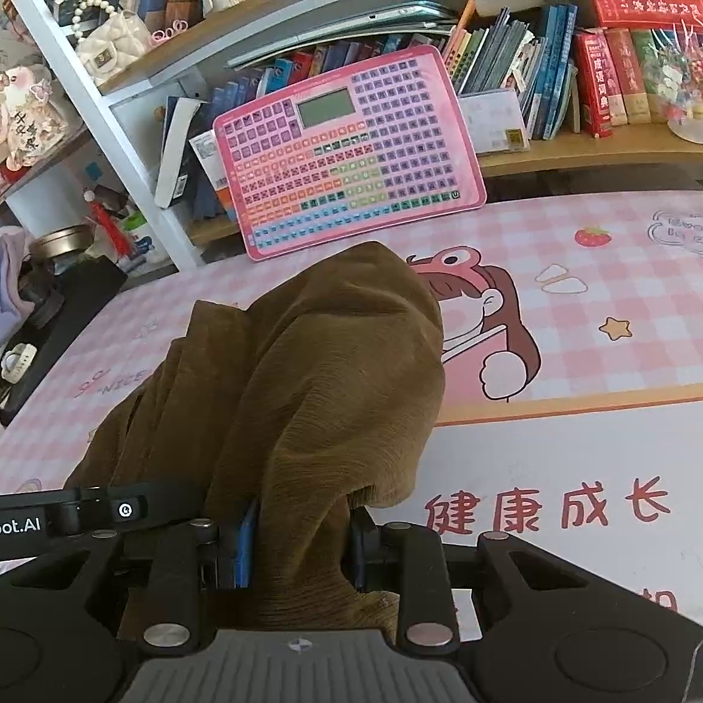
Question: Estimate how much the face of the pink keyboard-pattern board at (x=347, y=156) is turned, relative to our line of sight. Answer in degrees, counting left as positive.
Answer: 16

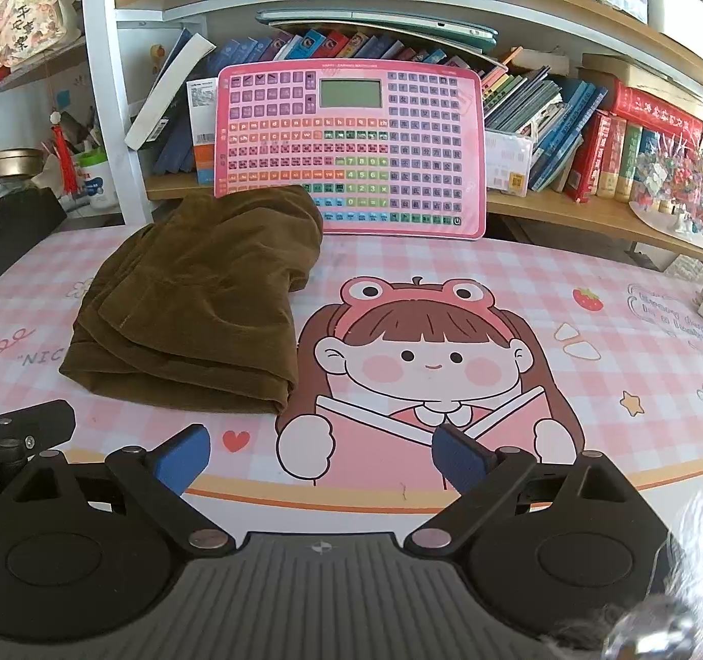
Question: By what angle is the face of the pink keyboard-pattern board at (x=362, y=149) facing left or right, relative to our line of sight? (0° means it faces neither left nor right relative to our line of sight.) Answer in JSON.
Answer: {"direction": "right", "degrees": 3}

